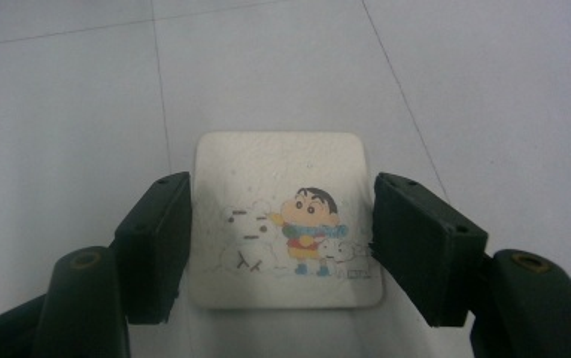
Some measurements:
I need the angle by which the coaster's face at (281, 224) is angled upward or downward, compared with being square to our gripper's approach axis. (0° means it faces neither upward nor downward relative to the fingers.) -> 37° upward
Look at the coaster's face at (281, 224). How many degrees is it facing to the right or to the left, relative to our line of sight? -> 5° to the right
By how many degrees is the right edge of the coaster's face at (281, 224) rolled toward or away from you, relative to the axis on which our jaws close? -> 0°
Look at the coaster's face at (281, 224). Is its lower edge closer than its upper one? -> yes
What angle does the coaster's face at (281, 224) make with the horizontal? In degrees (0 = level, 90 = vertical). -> 1°
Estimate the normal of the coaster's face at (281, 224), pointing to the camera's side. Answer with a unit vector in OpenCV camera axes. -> (0.09, -0.33, -0.94)
